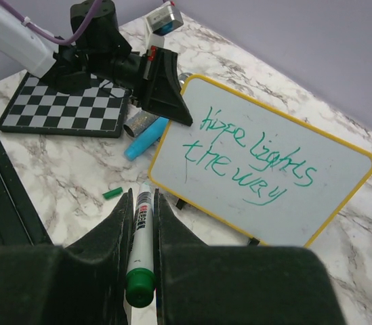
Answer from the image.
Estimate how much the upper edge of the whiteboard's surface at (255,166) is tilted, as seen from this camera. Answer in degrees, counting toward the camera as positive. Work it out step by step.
Normal (right, down, forward): [-0.28, 0.29, -0.92]
Result: 18
